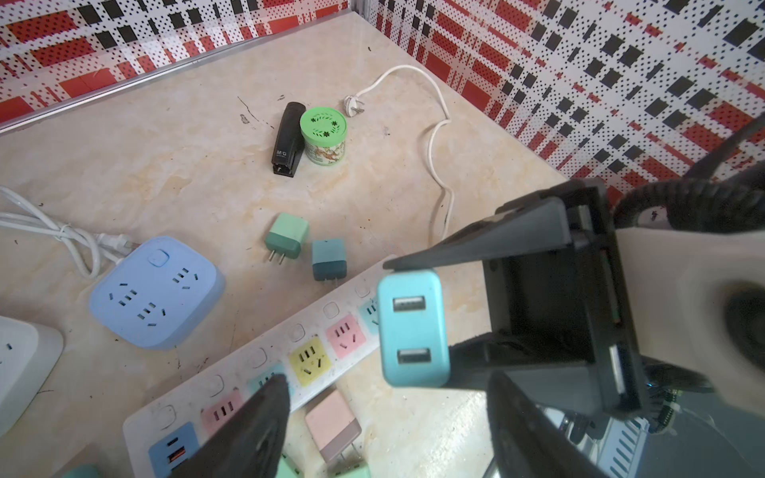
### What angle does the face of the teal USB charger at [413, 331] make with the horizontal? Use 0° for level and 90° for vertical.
28°.

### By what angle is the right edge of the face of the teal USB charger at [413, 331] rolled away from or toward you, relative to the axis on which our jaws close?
10° toward.

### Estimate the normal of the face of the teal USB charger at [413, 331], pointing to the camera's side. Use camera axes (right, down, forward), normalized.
[-0.19, -0.09, -0.98]

